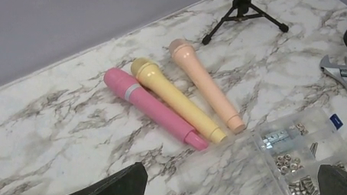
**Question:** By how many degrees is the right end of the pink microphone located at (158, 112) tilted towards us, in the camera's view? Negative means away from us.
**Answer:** 28

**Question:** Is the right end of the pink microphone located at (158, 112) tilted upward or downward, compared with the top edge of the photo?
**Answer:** down

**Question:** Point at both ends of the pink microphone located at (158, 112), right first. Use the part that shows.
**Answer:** (205, 148) and (106, 72)

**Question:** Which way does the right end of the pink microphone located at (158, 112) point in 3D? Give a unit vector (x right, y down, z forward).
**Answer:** [0.72, 0.54, -0.45]

